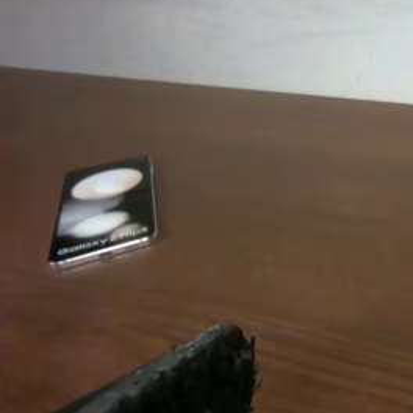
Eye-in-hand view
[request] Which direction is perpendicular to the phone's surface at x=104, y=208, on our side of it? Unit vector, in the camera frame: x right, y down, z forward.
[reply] [-0.26, -0.83, -0.49]
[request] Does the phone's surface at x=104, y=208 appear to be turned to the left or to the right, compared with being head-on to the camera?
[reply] left
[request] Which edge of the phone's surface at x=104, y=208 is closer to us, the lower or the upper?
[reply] lower
